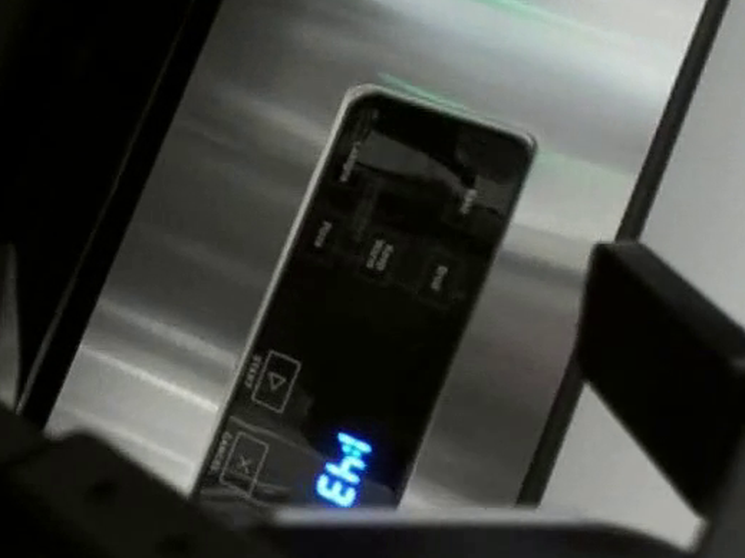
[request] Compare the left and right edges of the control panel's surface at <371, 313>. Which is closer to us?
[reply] Right.
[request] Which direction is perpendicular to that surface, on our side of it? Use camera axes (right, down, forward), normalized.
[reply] x=-0.15, y=-0.10, z=-0.98
